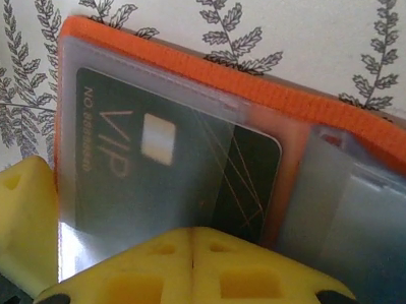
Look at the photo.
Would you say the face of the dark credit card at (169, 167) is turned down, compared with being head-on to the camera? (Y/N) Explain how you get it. Normal (right, down, forward): (-0.50, 0.40, -0.77)
Result: Y
